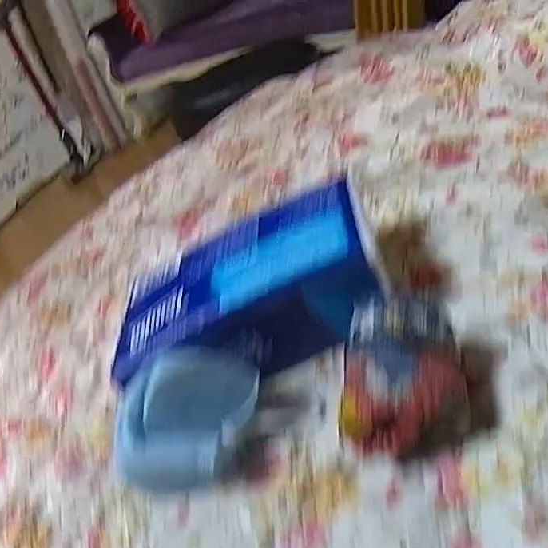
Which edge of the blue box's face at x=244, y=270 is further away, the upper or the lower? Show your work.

Normal (right, down, forward): [-0.45, -0.71, -0.53]
Result: Upper.

